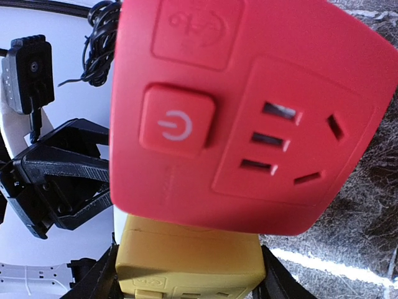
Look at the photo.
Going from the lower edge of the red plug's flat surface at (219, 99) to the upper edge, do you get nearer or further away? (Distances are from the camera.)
nearer
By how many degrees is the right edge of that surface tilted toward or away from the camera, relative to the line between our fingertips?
toward by 4 degrees
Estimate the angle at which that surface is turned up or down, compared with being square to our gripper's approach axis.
down by 3 degrees
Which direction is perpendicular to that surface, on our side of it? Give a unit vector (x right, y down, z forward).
x=-0.04, y=0.48, z=-0.88
